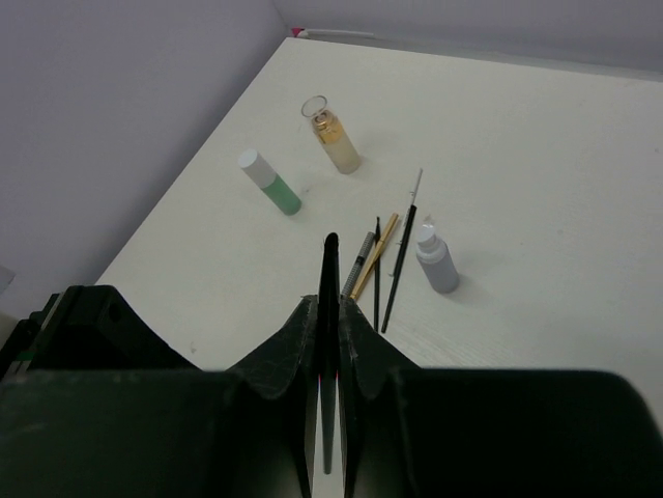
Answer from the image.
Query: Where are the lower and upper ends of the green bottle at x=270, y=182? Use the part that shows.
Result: x=297, y=211 and x=243, y=152
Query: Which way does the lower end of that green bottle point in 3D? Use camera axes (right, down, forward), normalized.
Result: x=0.42, y=0.46, z=0.78
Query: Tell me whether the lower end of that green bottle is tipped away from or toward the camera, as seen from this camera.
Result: away
